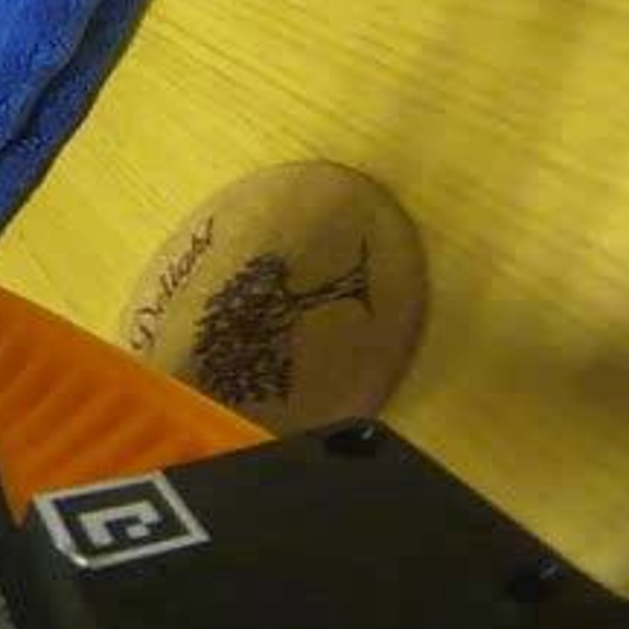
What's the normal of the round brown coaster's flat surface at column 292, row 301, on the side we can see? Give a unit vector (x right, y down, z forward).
[-0.63, -0.17, -0.76]
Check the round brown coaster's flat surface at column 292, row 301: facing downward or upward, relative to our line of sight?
up
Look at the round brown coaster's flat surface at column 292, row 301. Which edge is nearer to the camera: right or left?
the right edge
